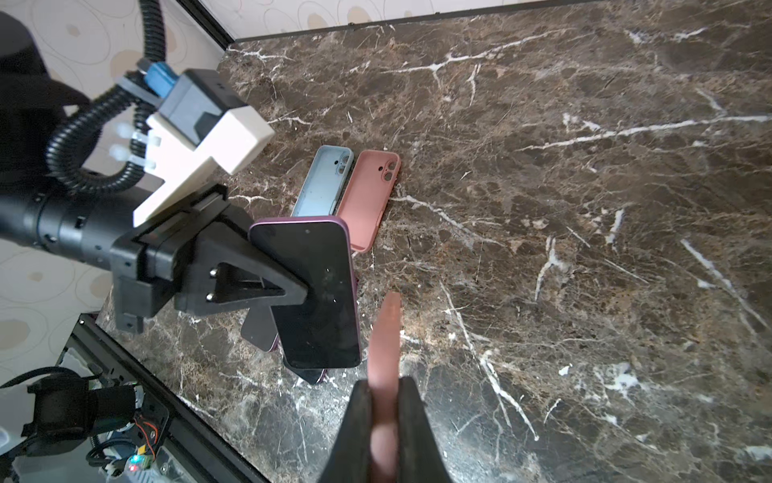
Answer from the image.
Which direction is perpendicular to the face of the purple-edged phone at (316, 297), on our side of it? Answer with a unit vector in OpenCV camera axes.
x=-0.01, y=0.46, z=-0.89

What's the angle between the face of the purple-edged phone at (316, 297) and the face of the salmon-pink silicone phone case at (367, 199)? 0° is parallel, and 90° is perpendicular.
49 degrees

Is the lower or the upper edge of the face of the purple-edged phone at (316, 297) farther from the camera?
lower

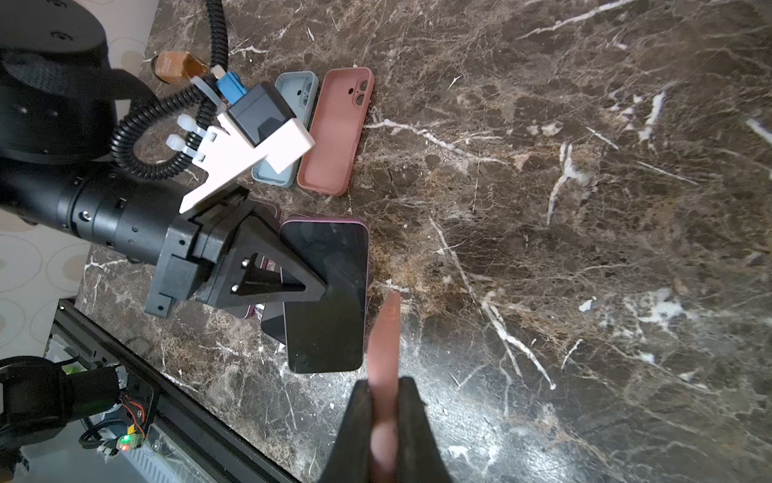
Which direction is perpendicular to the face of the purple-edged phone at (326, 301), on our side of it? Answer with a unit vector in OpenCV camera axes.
x=0.12, y=0.35, z=-0.93

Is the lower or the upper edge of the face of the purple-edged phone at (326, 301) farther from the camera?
lower

